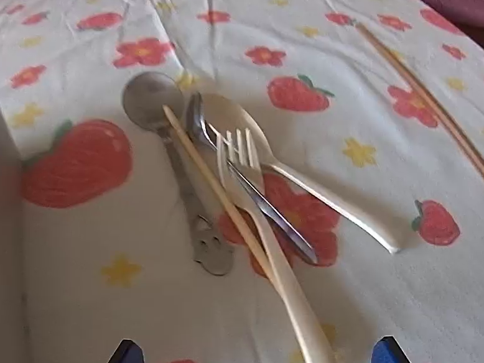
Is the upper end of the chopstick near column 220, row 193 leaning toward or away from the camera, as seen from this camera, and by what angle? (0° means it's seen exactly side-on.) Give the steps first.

Ends: upper column 163, row 107; lower column 277, row 280
Axis, lower to upper (right, down, forward): x=-0.49, y=-0.68, z=0.55
Result: 37° away

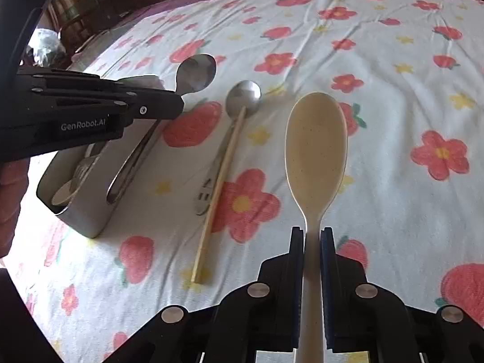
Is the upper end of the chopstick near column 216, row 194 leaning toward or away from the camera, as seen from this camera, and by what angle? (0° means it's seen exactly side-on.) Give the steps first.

Ends: upper column 245, row 106; lower column 194, row 282
Axis, lower to upper (right, down, forward): x=0.22, y=-0.84, z=0.50
Result: 30° away

